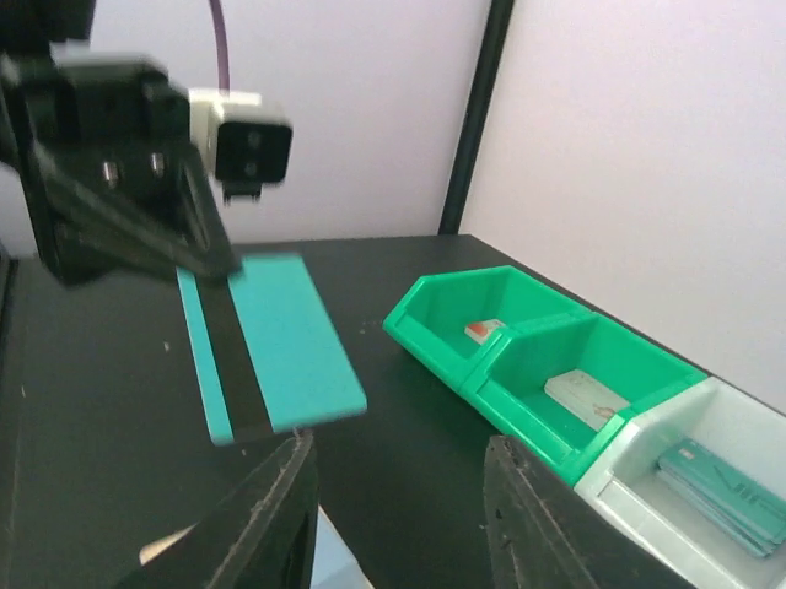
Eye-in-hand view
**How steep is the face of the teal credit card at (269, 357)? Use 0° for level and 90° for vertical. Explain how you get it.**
Normal (right, down, forward): [0.22, -0.72, -0.66]
Up: [0.17, -0.89, -0.42]
Result: 17°

